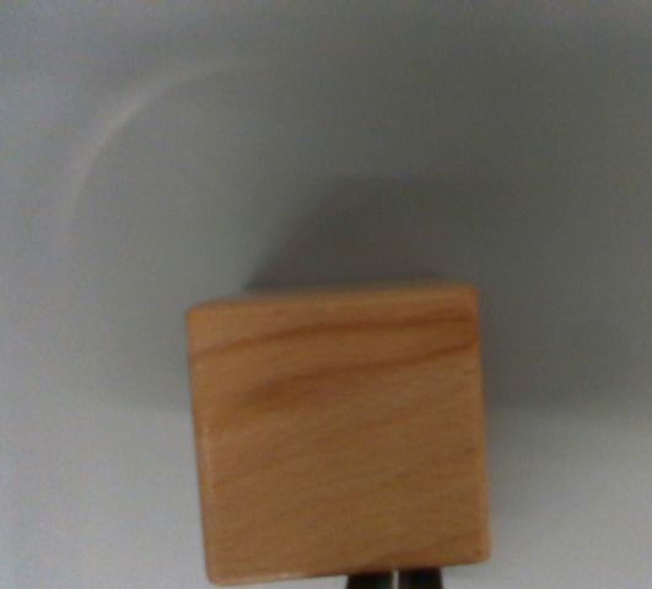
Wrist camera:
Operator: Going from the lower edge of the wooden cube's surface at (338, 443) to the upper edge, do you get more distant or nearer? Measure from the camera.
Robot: nearer
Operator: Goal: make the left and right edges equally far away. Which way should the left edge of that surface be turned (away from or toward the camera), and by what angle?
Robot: turn it toward the camera by 4 degrees
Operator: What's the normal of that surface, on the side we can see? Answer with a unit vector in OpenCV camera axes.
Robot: [-0.09, 0.08, -0.99]
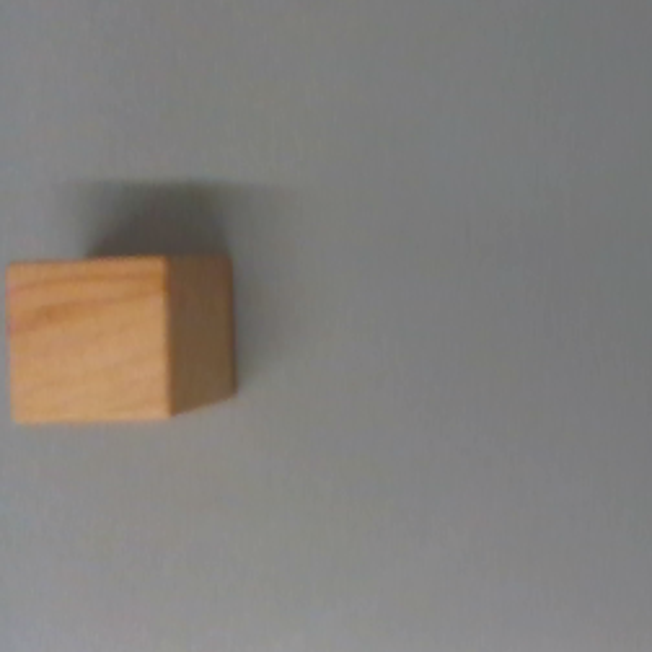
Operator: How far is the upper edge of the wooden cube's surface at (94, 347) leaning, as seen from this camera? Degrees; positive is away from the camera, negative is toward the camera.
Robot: -4
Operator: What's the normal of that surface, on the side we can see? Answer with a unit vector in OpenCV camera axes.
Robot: [-0.34, 0.05, -0.94]
